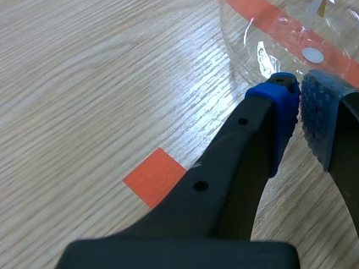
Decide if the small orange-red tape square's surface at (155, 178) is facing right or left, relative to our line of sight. left
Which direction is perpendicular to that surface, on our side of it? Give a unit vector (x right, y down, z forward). [-0.23, -0.43, -0.88]
